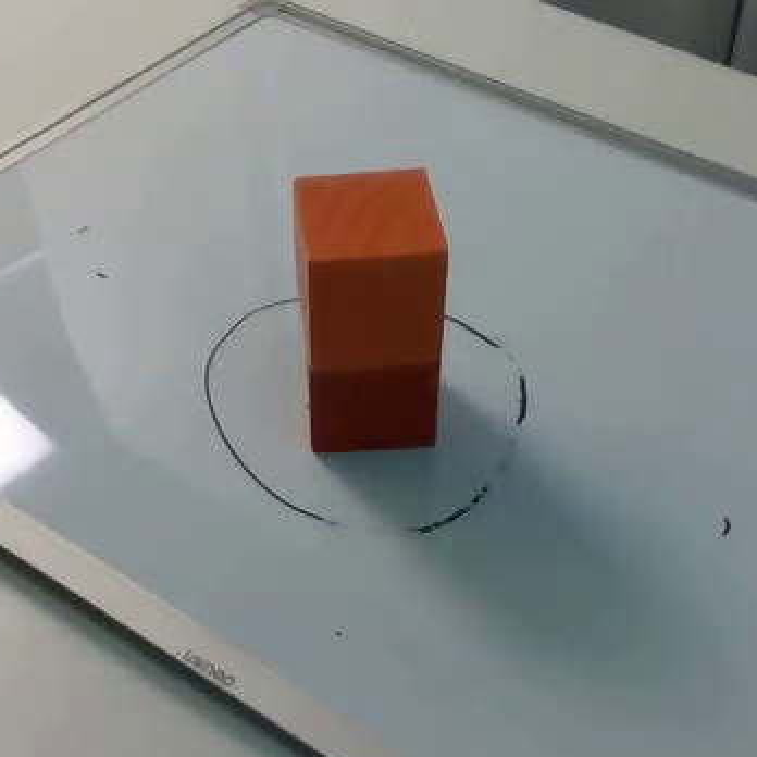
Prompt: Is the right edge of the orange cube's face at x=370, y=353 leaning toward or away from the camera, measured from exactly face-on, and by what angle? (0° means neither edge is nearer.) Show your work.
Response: Normal (right, down, forward): (0.11, 0.71, -0.70)
Result: 8 degrees away

